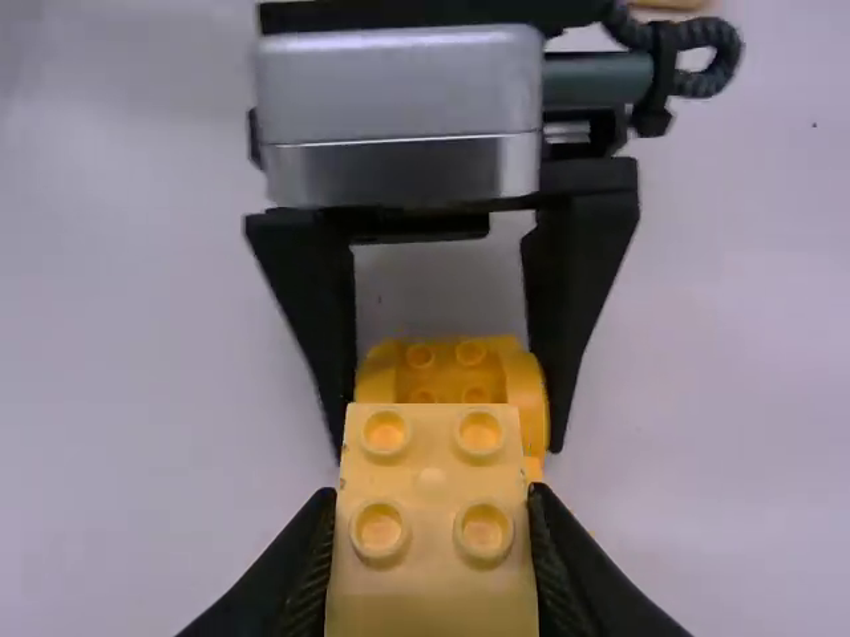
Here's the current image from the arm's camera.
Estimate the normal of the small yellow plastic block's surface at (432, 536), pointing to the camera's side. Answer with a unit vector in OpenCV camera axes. (0.02, -0.60, -0.80)
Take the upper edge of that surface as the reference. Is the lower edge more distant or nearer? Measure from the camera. nearer
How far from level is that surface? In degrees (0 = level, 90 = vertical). 5°
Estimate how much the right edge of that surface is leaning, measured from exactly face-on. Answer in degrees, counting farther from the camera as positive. 2
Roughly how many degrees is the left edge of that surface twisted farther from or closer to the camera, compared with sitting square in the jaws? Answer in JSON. {"direction": "closer", "degrees": 2}
